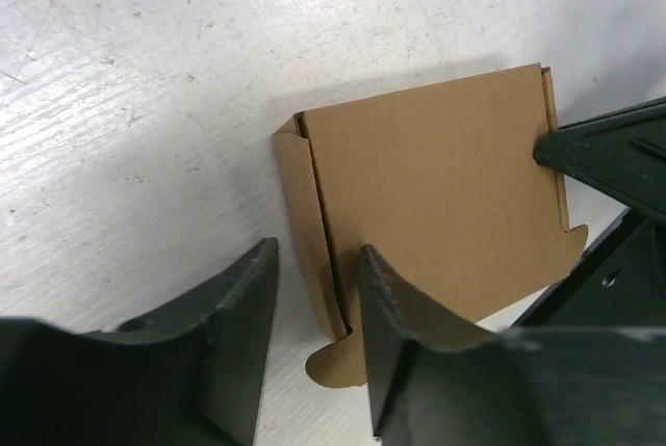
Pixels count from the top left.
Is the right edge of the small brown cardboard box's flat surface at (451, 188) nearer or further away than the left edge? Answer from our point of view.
further away

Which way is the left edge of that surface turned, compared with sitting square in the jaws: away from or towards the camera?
towards

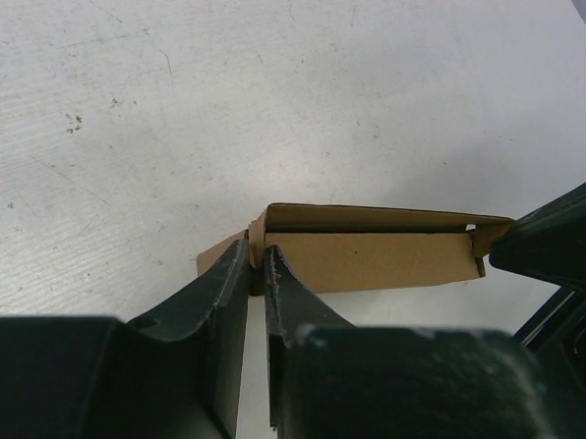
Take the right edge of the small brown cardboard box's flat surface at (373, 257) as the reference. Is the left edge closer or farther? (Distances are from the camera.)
closer

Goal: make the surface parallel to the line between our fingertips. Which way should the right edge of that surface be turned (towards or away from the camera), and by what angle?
turn it 24 deg towards the camera

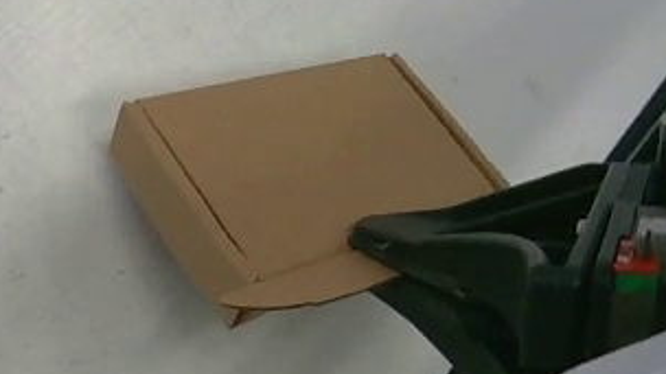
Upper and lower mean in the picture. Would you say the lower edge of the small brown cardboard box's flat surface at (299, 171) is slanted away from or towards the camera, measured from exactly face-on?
towards

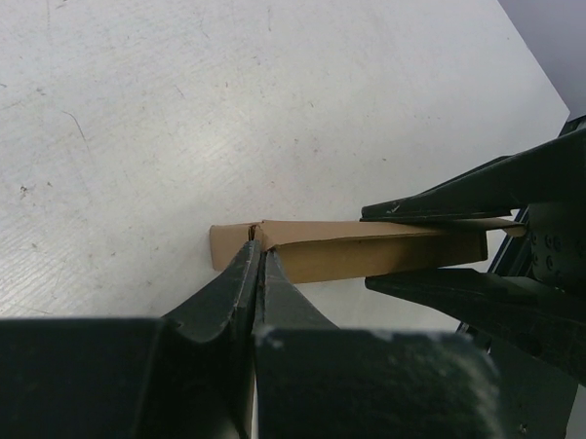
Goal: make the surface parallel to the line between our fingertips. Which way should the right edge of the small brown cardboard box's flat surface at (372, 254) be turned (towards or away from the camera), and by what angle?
turn it 17 deg towards the camera

